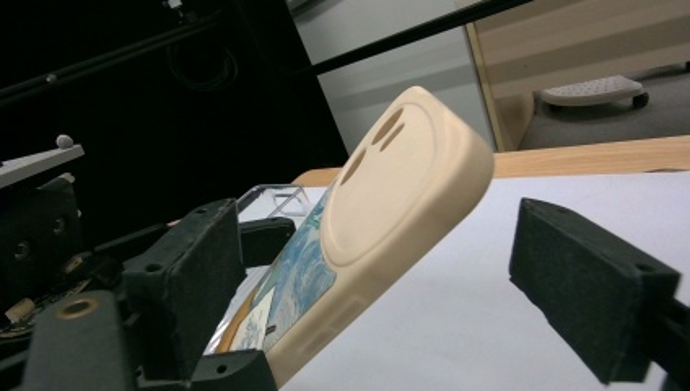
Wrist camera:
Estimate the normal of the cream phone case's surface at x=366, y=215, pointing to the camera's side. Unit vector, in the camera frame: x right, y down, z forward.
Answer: (-0.79, -0.53, -0.31)
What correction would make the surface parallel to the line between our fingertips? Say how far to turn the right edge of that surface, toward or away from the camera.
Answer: turn it 52 degrees away from the camera
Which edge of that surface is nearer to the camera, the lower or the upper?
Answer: lower
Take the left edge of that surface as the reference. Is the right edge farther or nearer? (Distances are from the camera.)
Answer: nearer
